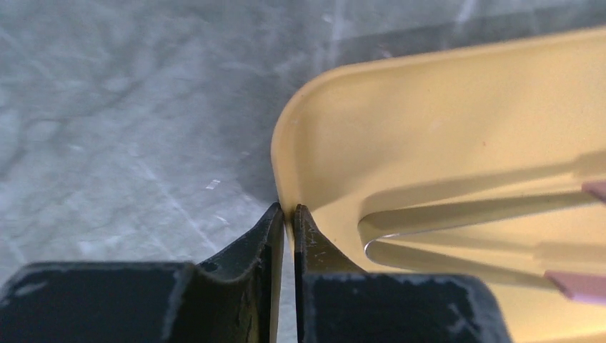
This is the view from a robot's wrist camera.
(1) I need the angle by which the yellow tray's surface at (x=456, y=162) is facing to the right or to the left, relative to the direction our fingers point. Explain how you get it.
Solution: Normal (right, down, forward): (0.05, 0.44, -0.89)
Fingers: (0.01, -0.77, 0.64)
Result: to the right by 4°
